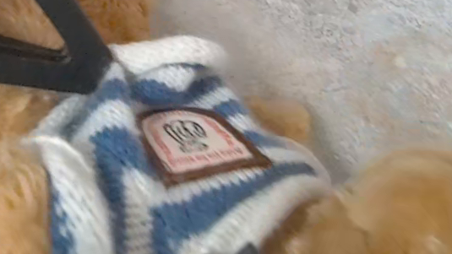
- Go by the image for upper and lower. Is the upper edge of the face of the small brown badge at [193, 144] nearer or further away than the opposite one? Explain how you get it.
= Normal (right, down, forward): x=0.29, y=-0.79, z=-0.54
Result: further away
